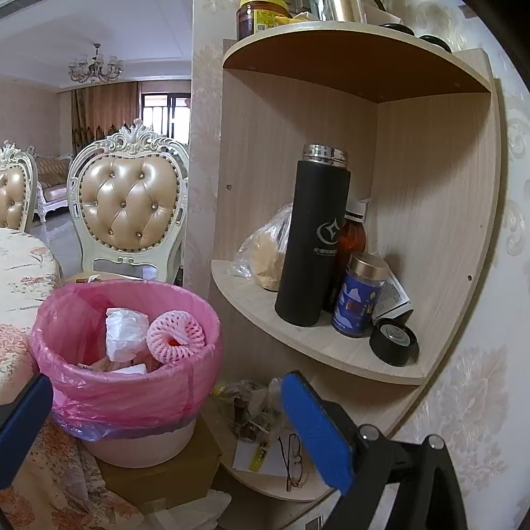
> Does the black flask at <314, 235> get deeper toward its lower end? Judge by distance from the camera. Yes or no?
Yes
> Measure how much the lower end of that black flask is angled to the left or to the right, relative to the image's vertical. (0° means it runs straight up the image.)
9° left
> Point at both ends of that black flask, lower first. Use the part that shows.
<294, 324> and <324, 145>
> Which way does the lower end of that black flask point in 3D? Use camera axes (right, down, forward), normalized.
(-0.15, 0.93, 0.33)
